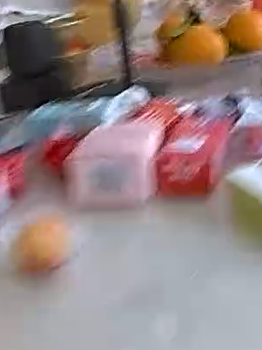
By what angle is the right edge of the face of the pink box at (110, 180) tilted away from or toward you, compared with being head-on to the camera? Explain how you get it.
Normal (right, down, forward): [-0.22, 0.33, -0.92]
Result: 16° toward
